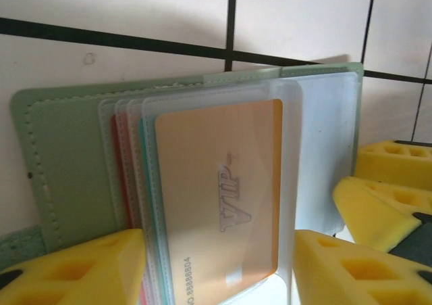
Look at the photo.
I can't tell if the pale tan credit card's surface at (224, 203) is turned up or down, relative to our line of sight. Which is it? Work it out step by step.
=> Normal (right, down, forward): (0.51, 0.25, -0.82)
Result: Down.
